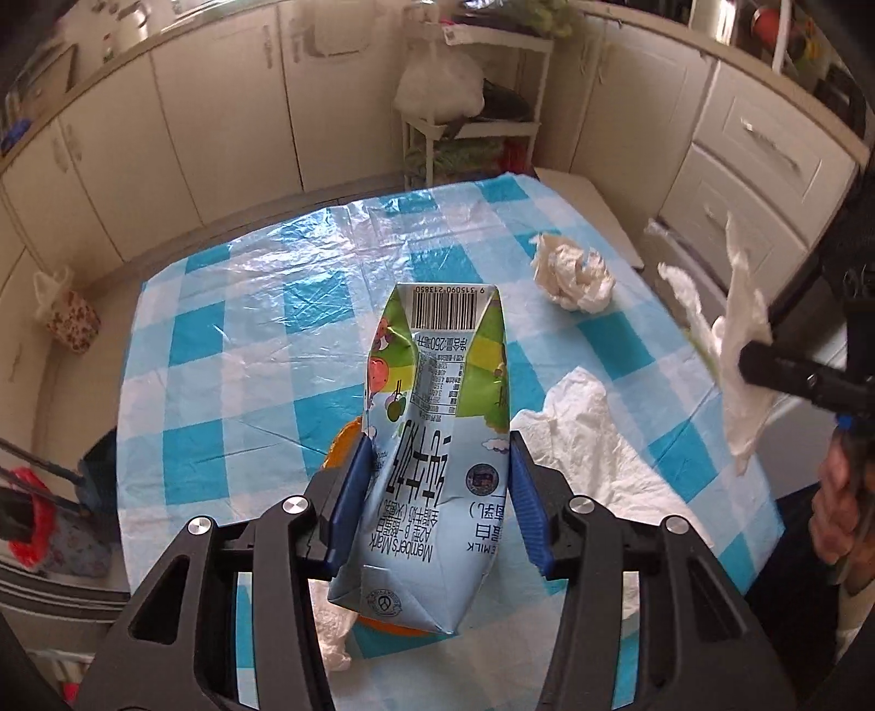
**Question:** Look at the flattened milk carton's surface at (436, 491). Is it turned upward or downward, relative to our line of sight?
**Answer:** Up

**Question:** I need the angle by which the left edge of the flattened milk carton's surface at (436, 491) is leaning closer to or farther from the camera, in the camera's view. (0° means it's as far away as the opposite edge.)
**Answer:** 2° farther

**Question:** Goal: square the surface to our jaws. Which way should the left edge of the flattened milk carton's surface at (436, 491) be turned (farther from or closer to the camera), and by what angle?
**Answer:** Turn it 3° closer to the camera

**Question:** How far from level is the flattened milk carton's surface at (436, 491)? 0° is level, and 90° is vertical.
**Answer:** 5°

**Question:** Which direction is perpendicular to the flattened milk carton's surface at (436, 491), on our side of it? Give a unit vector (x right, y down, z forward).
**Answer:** [-0.03, -0.53, -0.85]

